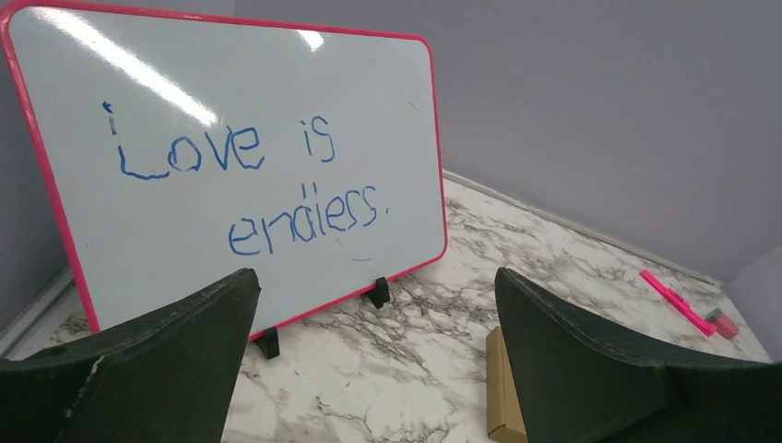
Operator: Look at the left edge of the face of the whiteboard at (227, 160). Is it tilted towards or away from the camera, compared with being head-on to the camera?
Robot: Towards the camera.
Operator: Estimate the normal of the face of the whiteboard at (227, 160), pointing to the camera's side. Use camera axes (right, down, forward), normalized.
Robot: x=0.66, y=0.09, z=-0.74
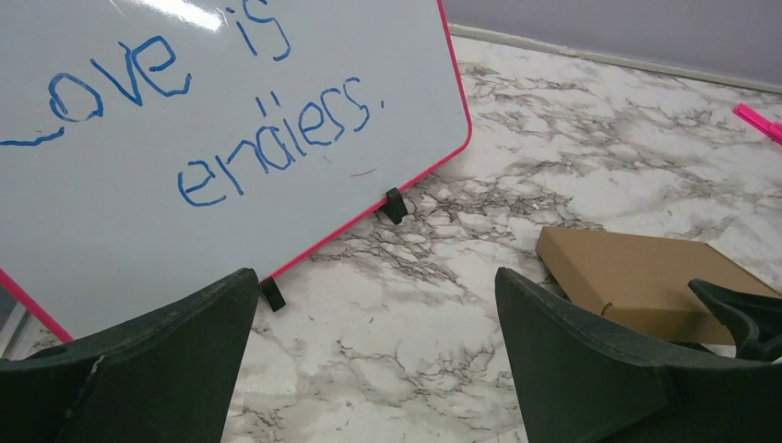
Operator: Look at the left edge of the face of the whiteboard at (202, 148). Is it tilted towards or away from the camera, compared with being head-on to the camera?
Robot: Towards the camera.
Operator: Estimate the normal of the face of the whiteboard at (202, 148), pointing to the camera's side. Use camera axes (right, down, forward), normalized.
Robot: x=0.59, y=0.20, z=-0.78
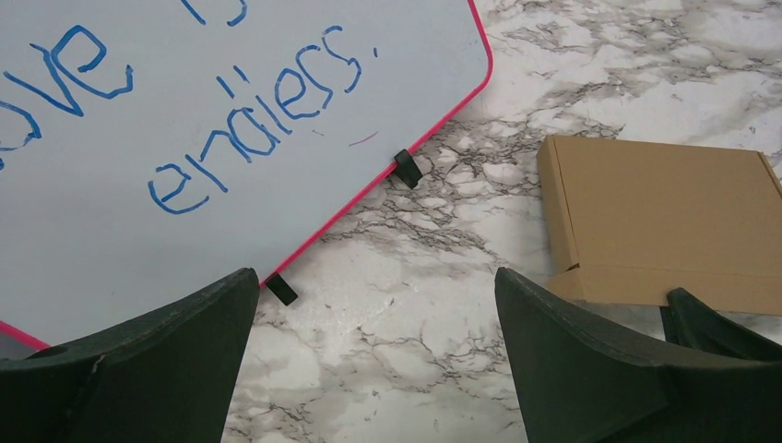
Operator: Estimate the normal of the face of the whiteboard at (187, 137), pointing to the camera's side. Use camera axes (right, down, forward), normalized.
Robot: x=0.52, y=0.30, z=-0.80
